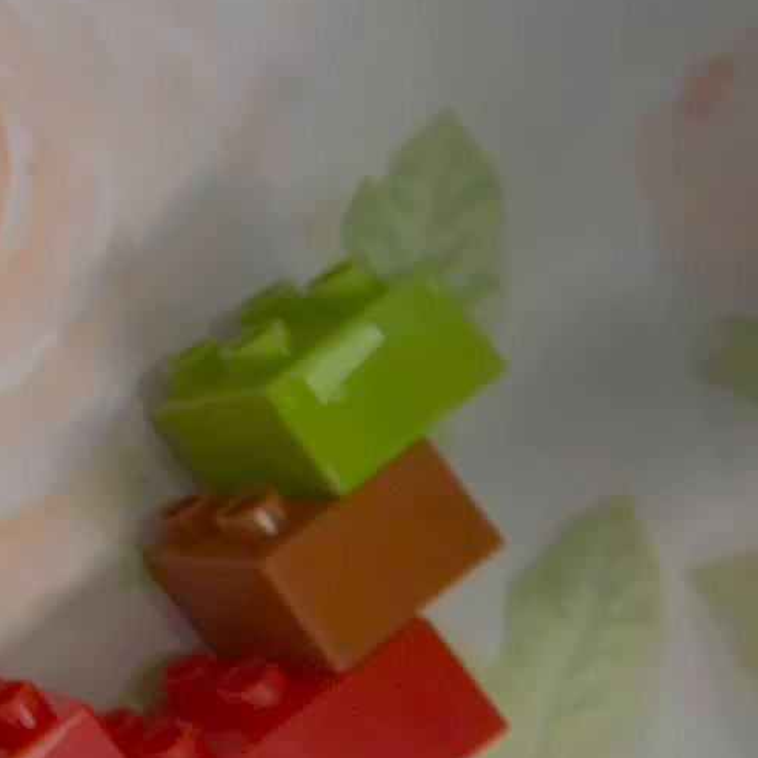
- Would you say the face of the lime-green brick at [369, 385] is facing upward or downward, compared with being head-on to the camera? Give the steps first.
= Normal (right, down, forward): x=0.58, y=-0.13, z=-0.80
Result: Up
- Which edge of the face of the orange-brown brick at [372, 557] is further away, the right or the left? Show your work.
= Normal (right, down, forward): x=0.60, y=-0.13, z=-0.79
Result: Right
